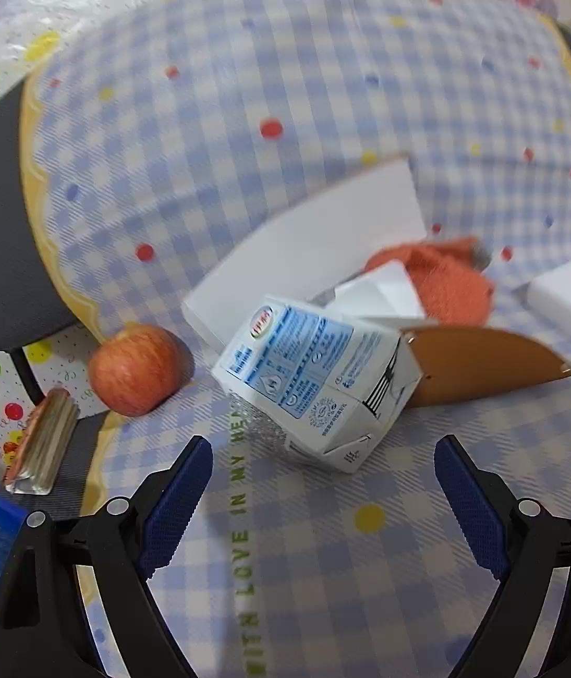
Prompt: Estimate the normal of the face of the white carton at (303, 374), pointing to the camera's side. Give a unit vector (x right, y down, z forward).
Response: x=-0.62, y=-0.43, z=-0.66

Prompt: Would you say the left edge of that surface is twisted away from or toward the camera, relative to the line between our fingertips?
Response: Away

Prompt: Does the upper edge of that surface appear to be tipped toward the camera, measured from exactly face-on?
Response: No

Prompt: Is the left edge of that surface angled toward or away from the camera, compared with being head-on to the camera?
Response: Away

